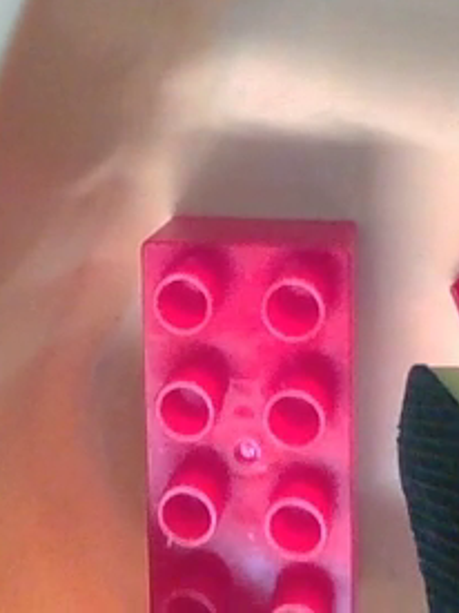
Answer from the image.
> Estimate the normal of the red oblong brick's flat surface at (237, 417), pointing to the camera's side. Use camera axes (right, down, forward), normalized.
x=-0.15, y=0.24, z=-0.96
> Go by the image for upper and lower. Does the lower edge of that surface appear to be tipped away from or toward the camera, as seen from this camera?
away
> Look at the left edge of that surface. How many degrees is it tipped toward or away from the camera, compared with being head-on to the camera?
away by 9°
